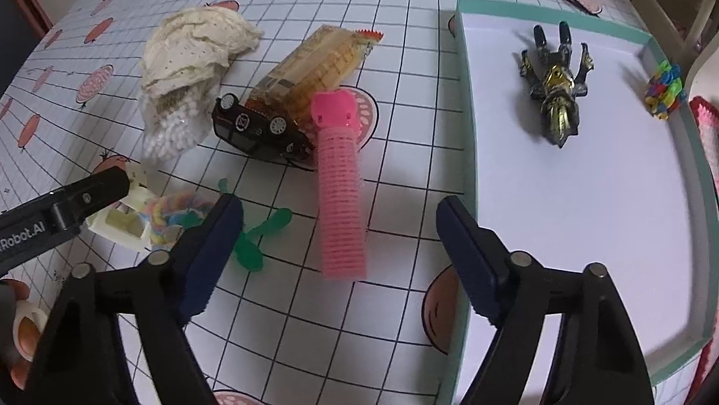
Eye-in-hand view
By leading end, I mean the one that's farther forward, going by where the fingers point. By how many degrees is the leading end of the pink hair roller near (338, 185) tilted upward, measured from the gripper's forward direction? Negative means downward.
42

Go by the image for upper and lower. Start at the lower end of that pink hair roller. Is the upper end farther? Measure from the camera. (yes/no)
Yes.

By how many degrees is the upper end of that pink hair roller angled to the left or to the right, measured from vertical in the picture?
3 degrees left.

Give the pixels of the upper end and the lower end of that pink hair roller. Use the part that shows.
(334, 88) and (343, 281)

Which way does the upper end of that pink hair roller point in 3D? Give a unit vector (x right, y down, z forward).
[-0.08, -0.96, 0.28]

